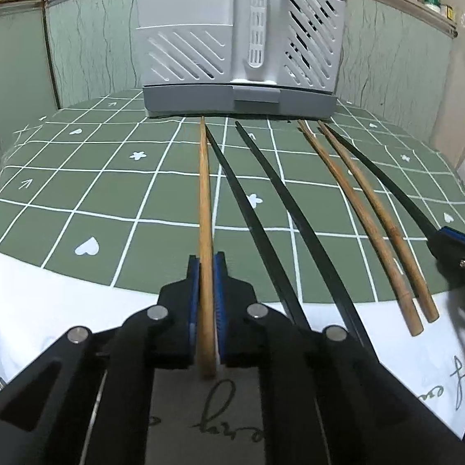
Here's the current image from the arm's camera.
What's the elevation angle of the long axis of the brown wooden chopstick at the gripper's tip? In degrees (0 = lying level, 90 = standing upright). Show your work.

Ends: lower [208, 377]; upper [202, 116]
Axis, upper to lower (right, down, forward): (0.09, 0.72, -0.68)
Up: (0.08, -0.67, -0.74)
Result: 1 degree.

